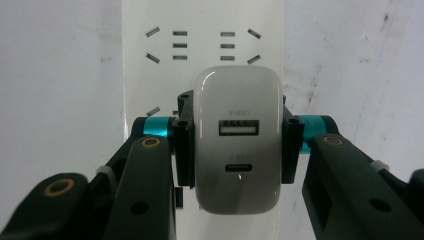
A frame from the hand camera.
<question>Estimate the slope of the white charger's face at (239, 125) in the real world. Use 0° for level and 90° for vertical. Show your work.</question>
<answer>Normal (right, down, forward): (0.01, 0.04, -1.00)
Up: (0.04, 0.07, -1.00)
Result: 2 degrees</answer>
